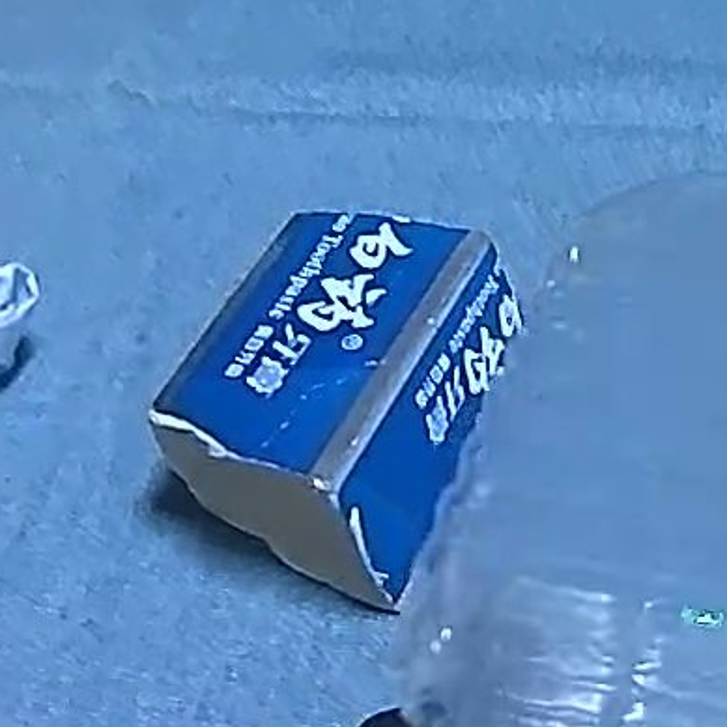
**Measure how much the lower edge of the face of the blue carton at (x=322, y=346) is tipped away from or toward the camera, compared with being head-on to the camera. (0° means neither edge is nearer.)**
47° toward the camera.

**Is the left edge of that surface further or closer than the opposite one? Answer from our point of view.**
Further.

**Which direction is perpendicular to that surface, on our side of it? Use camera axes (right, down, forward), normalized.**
x=-0.19, y=-0.70, z=-0.69

